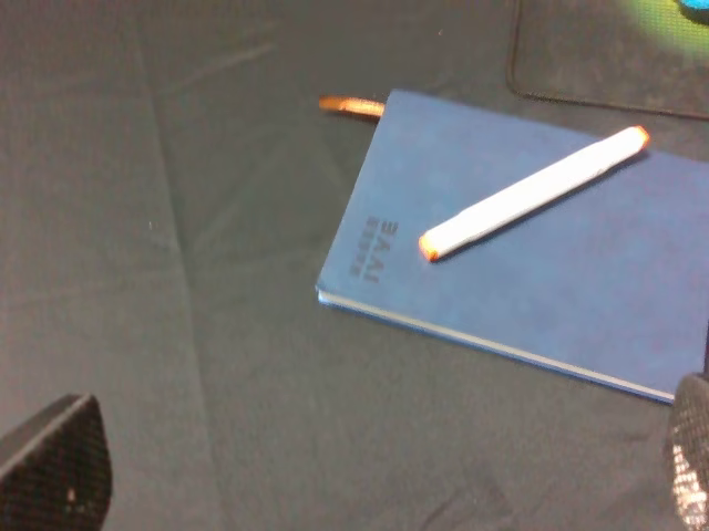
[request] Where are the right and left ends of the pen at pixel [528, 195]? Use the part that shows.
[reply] [647, 134] and [420, 250]
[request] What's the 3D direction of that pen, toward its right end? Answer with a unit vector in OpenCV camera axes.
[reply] (0.88, -0.45, 0.18)
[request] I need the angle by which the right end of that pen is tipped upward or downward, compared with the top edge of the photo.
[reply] Up by 27 degrees
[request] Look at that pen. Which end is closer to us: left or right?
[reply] Left
